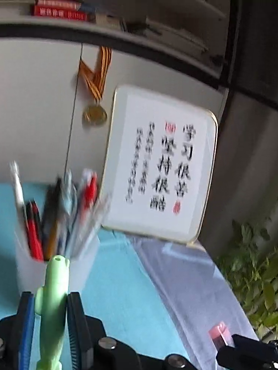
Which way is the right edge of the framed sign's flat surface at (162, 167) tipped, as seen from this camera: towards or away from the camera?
away from the camera
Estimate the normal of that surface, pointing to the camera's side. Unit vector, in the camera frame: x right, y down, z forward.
x=0.28, y=0.06, z=-0.96
